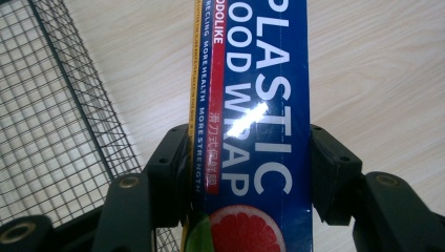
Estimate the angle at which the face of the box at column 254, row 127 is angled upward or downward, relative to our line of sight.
10 deg upward
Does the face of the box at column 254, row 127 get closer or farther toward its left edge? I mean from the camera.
closer
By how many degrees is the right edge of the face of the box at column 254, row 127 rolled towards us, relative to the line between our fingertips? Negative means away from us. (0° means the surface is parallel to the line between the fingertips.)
-7
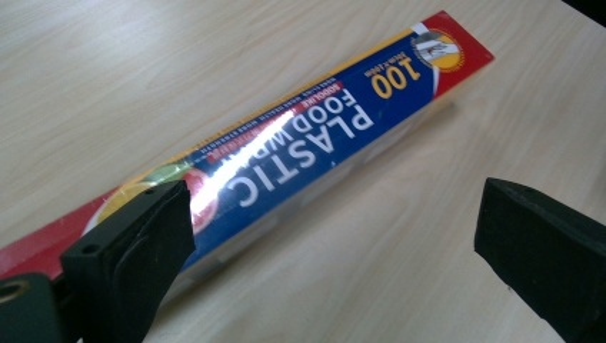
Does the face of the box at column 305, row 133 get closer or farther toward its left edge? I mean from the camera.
closer
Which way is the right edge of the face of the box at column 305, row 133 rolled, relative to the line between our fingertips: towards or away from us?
away from us
